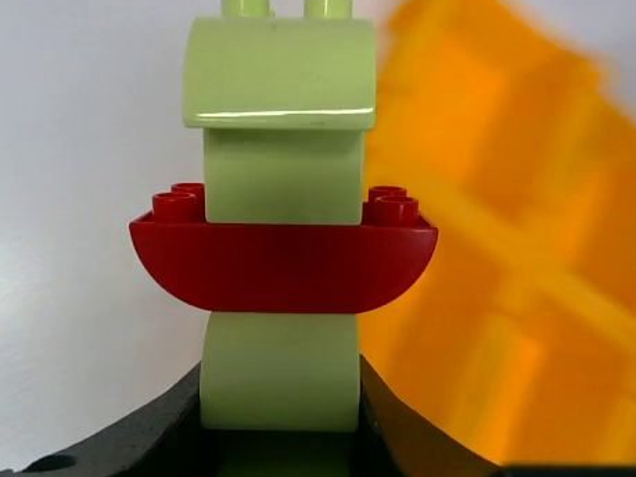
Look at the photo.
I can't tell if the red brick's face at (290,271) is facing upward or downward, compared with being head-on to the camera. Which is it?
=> Downward
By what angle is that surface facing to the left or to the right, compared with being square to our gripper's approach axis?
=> 0°
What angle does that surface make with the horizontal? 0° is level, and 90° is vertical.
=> 33°
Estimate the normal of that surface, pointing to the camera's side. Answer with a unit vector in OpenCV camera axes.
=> x=0.01, y=0.28, z=-0.96
